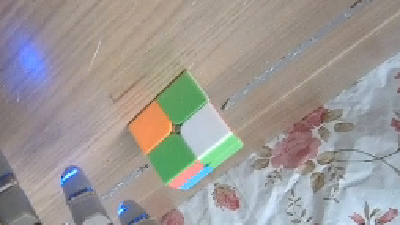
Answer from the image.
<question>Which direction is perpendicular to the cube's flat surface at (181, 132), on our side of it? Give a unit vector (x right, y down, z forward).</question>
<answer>x=-0.25, y=-0.22, z=-0.94</answer>
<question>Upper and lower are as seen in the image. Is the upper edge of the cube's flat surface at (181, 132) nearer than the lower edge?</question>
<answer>nope</answer>
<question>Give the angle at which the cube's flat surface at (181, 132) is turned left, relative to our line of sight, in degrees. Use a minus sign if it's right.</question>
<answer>17</answer>
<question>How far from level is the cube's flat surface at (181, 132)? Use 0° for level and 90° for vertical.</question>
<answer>90 degrees</answer>
